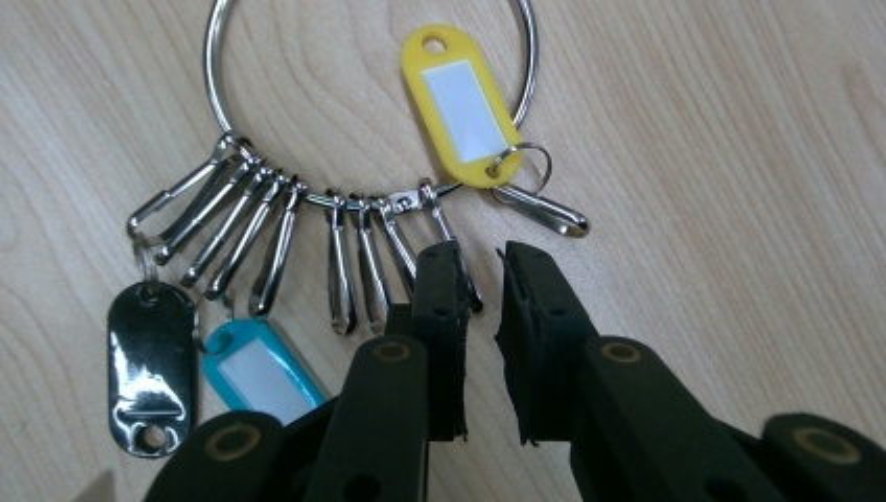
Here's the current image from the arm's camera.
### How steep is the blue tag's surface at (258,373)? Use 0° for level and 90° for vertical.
3 degrees.

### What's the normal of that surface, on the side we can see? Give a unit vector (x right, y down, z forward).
(0.01, -0.01, -1.00)

